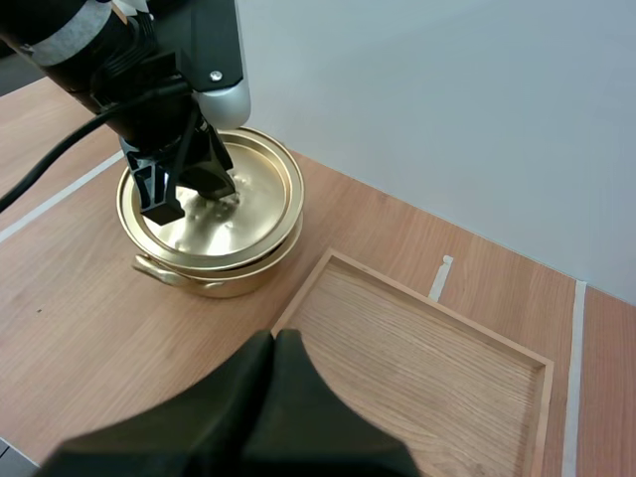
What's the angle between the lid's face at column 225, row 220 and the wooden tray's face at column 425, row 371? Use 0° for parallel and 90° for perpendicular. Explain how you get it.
Normal (right, down, forward): (0.14, -0.53, -0.84)
Other normal: (0.12, -0.62, -0.78)
Result: 6°
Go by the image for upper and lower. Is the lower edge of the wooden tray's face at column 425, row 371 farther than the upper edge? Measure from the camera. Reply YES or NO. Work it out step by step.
Normal (right, down, forward): (0.12, -0.62, -0.78)
Result: NO
